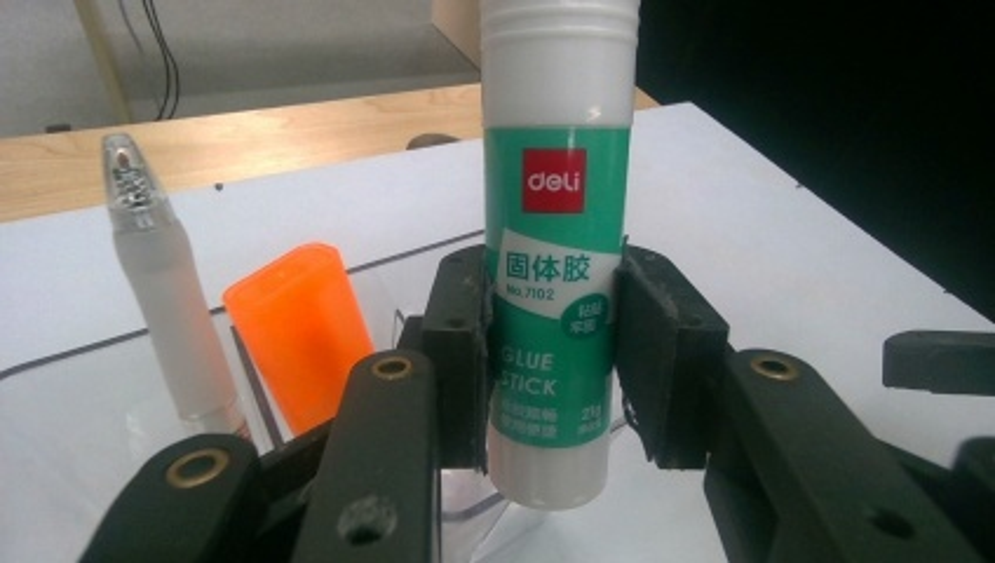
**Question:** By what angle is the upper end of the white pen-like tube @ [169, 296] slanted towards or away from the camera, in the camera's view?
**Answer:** Towards by 19°.

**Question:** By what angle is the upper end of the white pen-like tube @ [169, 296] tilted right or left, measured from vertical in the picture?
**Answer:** Left by 18°.

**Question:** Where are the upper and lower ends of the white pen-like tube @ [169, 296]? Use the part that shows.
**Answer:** [116, 135] and [218, 445]

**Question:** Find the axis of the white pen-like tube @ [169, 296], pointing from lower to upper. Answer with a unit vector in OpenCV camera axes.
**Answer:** x=-0.06, y=-0.93, z=-0.37

